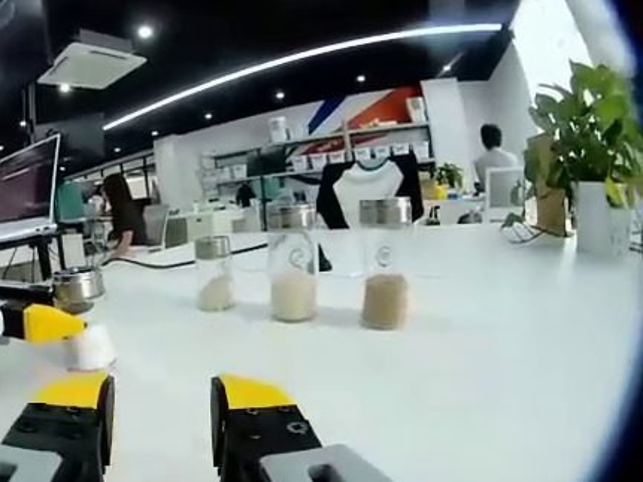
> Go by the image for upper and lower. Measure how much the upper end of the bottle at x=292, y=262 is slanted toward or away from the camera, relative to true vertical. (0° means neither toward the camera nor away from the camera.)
Toward by 1°.
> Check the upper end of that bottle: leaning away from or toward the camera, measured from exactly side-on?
Toward.
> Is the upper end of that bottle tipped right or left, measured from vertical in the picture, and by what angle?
Left by 4°.
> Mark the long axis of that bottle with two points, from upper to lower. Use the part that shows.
x=287, y=204 and x=295, y=321
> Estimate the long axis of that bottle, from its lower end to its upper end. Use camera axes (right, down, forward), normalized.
x=-0.07, y=-0.98, z=-0.16
